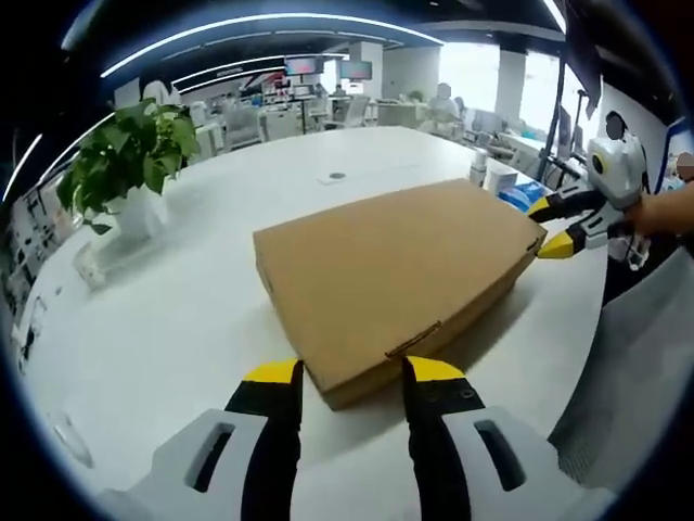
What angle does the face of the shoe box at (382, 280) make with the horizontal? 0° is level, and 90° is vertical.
1°.

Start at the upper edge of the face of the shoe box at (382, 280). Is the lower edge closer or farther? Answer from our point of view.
Closer.

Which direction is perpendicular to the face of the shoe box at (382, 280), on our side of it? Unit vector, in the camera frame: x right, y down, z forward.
[0.00, -0.73, -0.69]

